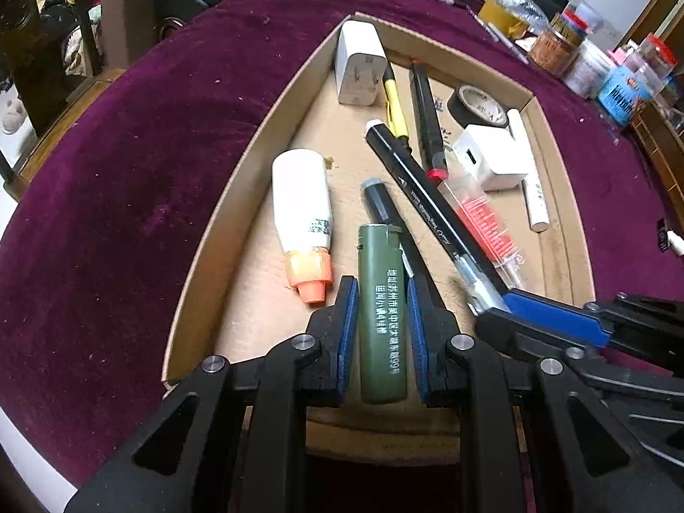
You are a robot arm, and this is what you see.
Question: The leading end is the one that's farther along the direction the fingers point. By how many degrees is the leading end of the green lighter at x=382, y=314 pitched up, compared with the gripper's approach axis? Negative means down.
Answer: 54

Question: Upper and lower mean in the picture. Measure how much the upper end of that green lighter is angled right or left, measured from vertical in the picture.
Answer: Left by 3°.

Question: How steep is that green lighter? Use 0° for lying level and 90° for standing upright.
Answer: 10°.

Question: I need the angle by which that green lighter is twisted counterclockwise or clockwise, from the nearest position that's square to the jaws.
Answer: Counterclockwise by 3°.

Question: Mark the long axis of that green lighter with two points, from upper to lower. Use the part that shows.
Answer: x=378, y=223 and x=386, y=403

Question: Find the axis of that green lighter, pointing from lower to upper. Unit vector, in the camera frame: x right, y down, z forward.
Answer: x=-0.01, y=-0.98, z=0.21

